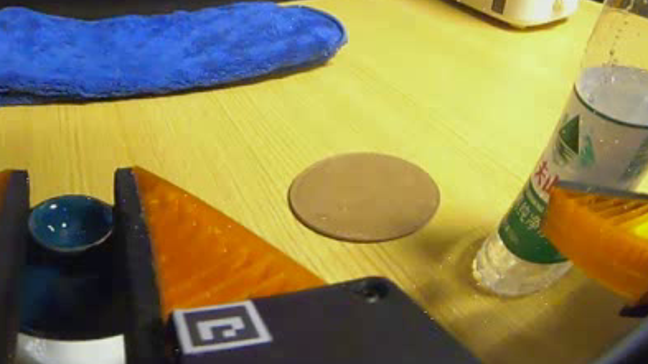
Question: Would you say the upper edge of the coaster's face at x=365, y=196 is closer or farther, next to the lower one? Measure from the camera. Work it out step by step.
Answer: Normal (right, down, forward): (0.13, -0.76, -0.64)
Result: farther

